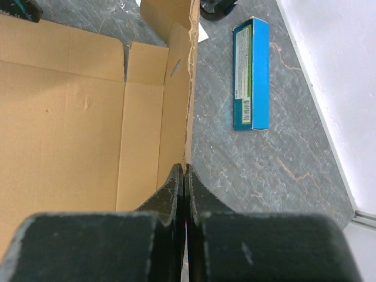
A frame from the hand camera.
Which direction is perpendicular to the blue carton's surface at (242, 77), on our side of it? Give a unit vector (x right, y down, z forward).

(-0.84, 0.01, -0.54)

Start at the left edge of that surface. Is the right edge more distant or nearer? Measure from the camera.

nearer

